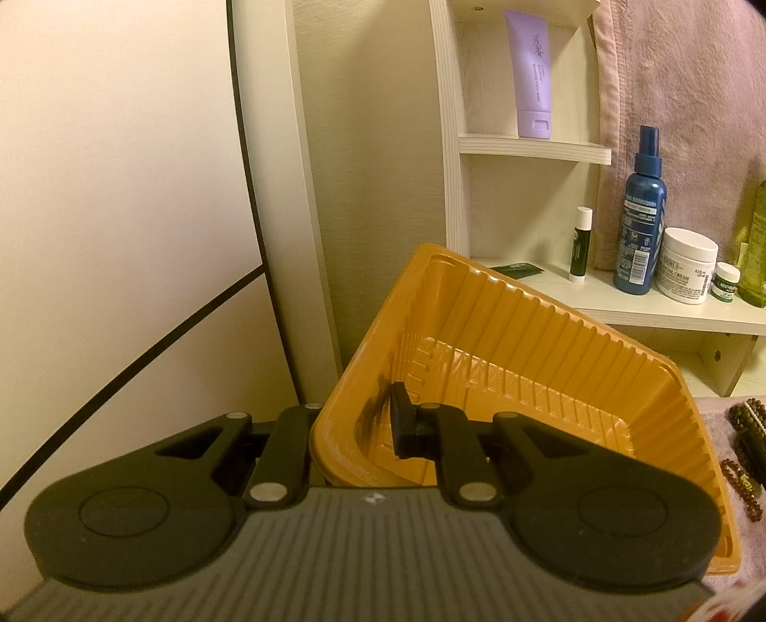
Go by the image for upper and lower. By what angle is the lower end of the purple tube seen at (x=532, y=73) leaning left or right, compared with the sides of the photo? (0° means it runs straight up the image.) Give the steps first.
Ends: lower (x=533, y=138); upper (x=525, y=10)
Result: 4 deg right
